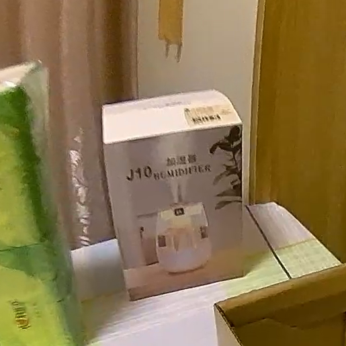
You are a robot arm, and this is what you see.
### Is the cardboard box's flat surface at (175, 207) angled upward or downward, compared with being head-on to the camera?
Down.

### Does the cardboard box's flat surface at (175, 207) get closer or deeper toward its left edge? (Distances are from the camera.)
Closer.

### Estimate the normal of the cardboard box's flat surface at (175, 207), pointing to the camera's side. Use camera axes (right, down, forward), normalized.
[0.14, 0.37, -0.92]

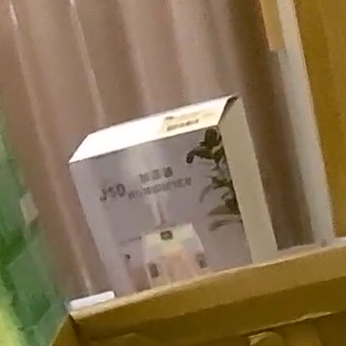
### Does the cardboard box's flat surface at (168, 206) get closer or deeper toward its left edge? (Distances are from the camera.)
Deeper.

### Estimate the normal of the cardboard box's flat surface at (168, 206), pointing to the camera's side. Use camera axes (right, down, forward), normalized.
[-0.22, 0.27, -0.94]

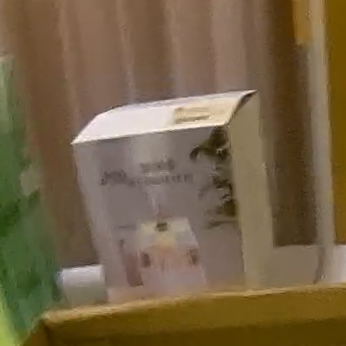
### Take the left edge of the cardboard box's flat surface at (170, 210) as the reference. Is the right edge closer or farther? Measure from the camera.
Closer.

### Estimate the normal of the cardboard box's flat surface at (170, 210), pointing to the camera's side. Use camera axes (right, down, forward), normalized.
[-0.29, 0.31, -0.90]

